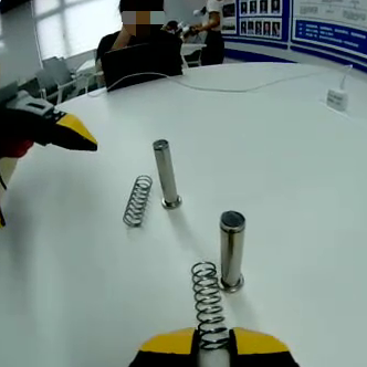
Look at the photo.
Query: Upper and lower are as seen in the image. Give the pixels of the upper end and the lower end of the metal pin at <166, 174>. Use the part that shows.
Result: <159, 139> and <173, 208>
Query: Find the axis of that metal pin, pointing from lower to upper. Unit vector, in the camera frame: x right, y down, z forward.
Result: x=-0.13, y=-0.78, z=-0.62
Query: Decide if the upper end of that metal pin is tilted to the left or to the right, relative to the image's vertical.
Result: left
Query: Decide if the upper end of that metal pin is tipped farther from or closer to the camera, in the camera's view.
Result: closer
